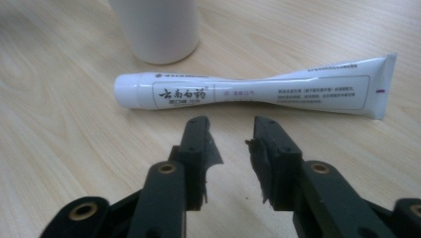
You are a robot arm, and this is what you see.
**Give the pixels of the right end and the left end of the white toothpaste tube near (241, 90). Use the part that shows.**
(393, 87) and (114, 93)

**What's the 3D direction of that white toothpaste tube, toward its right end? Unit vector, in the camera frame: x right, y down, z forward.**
x=1.00, y=-0.01, z=-0.10

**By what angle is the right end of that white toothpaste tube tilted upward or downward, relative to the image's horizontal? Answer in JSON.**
{"direction": "up", "degrees": 1}

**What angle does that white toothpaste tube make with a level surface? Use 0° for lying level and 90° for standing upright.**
1°.

